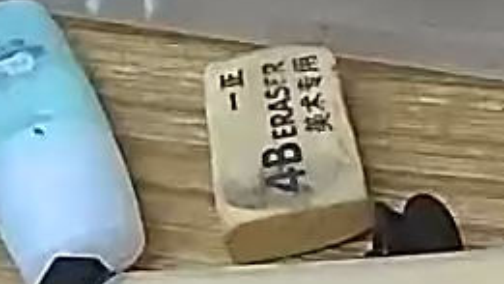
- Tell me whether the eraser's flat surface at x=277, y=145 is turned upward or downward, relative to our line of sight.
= up
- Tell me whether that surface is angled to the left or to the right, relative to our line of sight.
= left
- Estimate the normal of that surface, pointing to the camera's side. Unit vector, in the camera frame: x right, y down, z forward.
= x=-0.21, y=-0.68, z=-0.70
